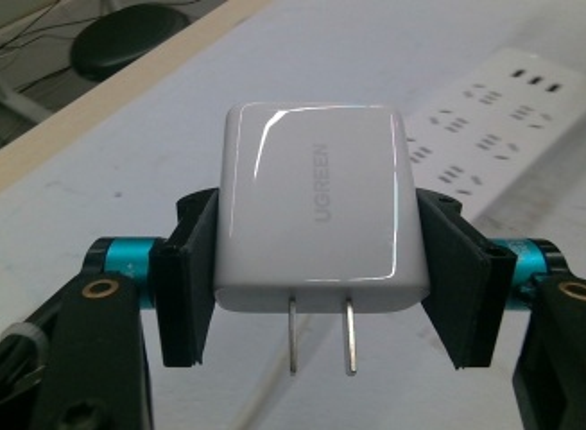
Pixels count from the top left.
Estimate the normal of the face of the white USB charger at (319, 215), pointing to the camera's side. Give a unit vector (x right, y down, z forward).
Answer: x=0.01, y=-0.42, z=-0.91
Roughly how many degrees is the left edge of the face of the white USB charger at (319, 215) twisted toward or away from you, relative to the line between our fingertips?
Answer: away from me by 1 degree
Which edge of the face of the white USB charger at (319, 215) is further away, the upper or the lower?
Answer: the upper edge
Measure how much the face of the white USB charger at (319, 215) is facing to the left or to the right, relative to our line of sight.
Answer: to the right by 5 degrees
